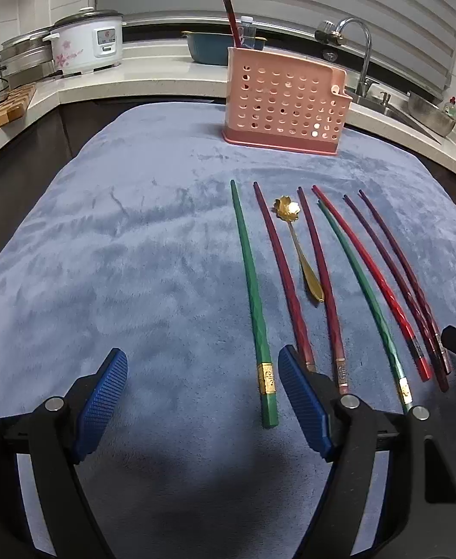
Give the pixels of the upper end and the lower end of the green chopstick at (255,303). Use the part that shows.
(231,180) and (271,427)
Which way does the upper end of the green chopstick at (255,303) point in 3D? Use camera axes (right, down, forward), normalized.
[-0.09, -0.79, 0.60]
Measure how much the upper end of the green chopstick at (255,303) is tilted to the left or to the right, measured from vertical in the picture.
left by 9°
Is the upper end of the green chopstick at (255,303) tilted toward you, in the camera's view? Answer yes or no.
no
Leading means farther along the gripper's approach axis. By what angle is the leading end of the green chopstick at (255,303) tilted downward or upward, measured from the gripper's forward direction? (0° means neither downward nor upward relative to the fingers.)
up by 37°
